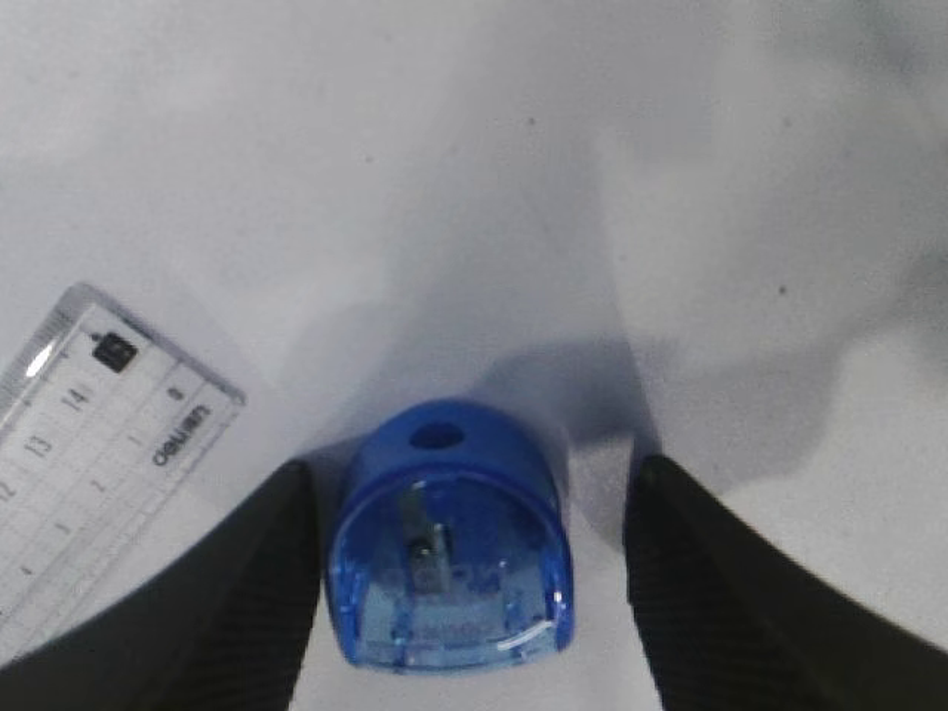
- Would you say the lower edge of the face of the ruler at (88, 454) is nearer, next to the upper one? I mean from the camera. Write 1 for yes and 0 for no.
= 0
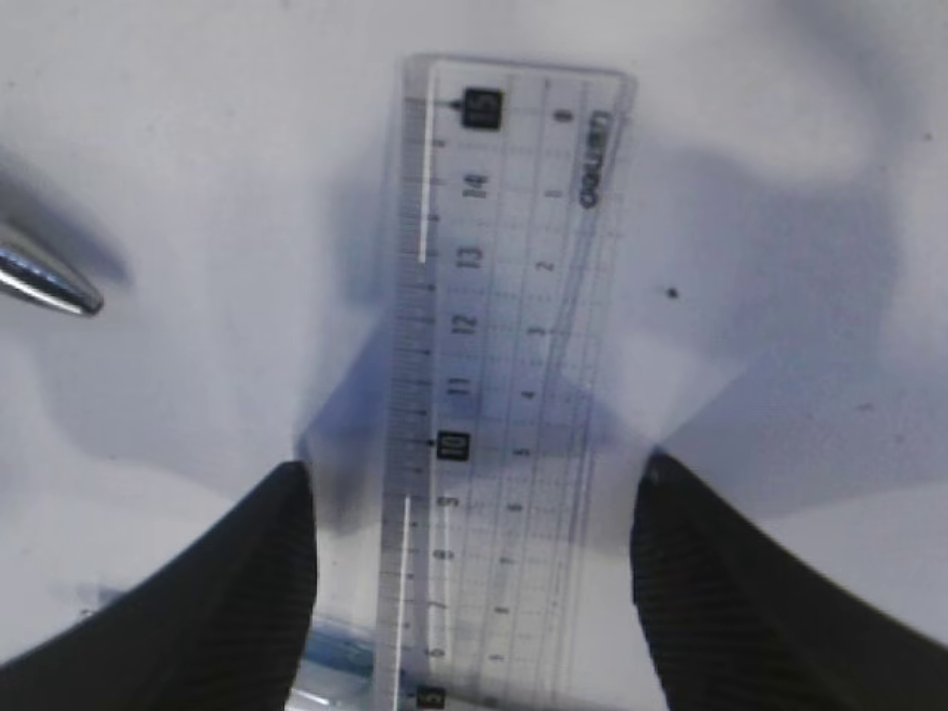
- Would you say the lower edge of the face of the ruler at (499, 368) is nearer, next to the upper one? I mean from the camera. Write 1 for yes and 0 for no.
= 0
